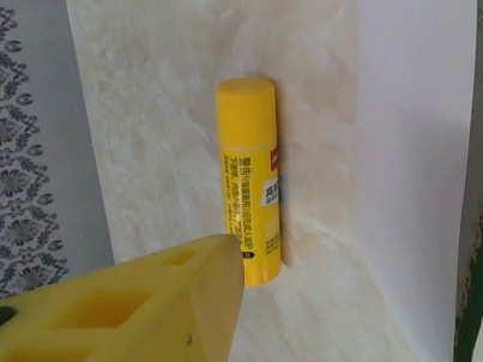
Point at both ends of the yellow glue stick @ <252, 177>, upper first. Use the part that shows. <244, 77> and <261, 283>
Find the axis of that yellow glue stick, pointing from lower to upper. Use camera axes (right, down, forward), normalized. x=-0.10, y=-0.89, z=-0.44
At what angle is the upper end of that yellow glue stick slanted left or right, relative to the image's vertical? 5 degrees left
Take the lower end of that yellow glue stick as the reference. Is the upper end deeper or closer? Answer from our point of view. closer
